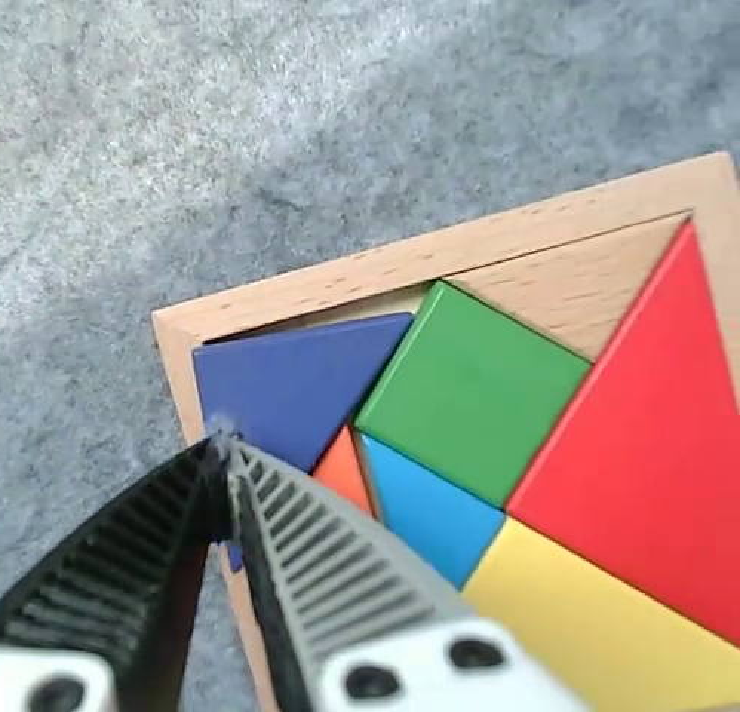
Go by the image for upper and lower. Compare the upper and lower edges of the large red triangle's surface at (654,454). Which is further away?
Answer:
lower
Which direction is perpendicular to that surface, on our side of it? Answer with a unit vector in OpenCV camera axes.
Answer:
(0.05, 0.08, -1.00)
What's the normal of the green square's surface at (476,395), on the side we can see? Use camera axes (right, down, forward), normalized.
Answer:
(0.03, 0.08, -1.00)
